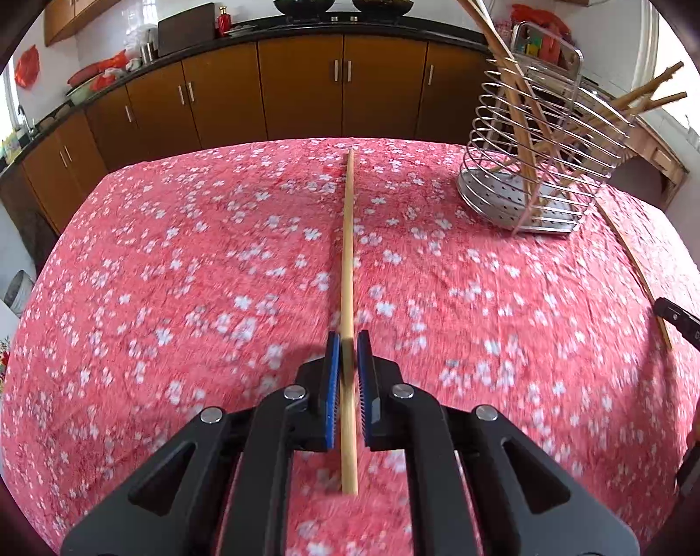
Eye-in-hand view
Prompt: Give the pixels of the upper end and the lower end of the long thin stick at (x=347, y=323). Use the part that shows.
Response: (x=348, y=149) and (x=347, y=495)

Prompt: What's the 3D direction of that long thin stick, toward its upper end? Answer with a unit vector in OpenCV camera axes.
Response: (0.00, -0.81, 0.58)

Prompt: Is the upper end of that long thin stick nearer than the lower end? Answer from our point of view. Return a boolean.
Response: False

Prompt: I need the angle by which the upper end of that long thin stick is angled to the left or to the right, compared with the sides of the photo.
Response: 0°.

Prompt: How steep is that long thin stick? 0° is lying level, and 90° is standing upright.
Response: 0°.

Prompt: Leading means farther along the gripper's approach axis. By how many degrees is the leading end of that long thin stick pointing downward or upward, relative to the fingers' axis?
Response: Upward by 38°.

